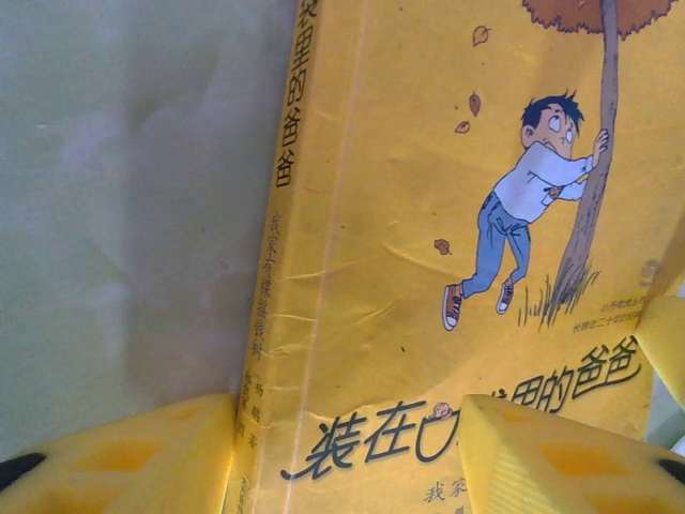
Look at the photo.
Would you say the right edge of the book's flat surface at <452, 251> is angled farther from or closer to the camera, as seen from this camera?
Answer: Farther
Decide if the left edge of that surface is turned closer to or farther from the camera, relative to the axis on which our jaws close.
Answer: Closer
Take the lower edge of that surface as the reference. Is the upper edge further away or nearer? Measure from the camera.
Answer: Nearer
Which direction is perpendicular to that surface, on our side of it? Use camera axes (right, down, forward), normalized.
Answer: [0.44, 0.22, -0.87]
